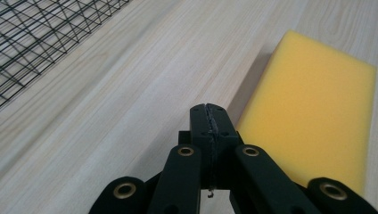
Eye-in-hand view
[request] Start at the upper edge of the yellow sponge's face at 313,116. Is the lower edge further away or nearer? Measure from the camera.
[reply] Nearer.
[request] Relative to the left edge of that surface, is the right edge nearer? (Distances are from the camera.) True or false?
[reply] False.
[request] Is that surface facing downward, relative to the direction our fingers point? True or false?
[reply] False.
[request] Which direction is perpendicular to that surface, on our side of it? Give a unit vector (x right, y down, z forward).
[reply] x=0.08, y=-0.45, z=-0.89
